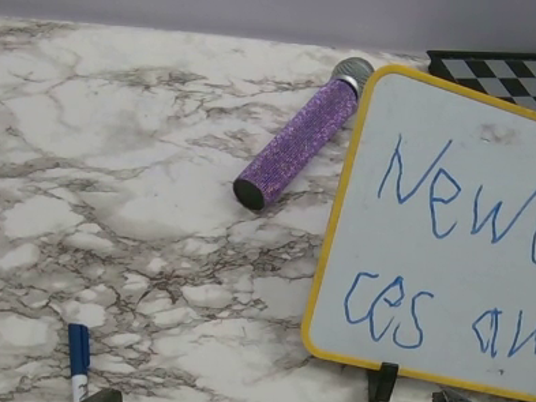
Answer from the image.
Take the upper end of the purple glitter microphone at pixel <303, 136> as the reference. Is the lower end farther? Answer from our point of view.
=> No.
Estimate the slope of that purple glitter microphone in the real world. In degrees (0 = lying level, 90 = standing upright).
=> 3°.
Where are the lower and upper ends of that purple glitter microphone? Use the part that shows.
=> <243, 205> and <368, 62>
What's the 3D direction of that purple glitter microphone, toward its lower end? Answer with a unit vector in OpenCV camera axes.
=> [-0.50, 0.59, -0.64]
